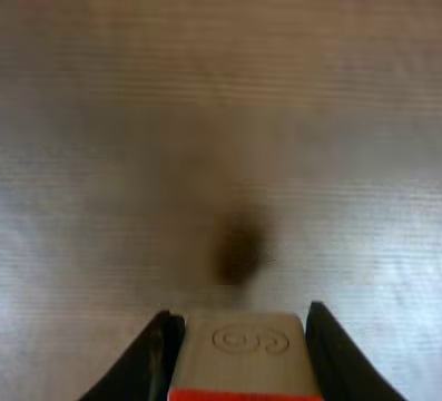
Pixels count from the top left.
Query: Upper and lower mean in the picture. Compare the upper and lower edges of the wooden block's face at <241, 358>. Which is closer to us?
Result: Lower.
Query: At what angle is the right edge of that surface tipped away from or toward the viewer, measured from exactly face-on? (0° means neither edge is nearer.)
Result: 5 degrees away.
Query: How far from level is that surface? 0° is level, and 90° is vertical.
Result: 80 degrees.
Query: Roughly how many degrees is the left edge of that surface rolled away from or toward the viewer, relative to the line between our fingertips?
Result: 2 degrees toward.
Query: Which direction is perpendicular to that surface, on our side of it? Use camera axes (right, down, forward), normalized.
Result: (0.04, -0.98, -0.20)
